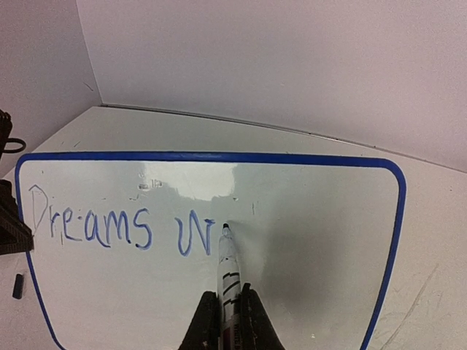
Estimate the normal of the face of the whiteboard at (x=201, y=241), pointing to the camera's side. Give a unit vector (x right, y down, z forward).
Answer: x=-0.07, y=0.12, z=-0.99
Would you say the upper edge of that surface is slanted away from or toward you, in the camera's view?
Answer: toward
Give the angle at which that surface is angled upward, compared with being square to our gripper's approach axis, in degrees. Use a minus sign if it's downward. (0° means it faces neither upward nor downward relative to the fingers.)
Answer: 19
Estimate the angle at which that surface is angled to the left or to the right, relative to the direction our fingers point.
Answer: left by 6 degrees
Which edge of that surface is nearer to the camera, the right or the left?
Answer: right
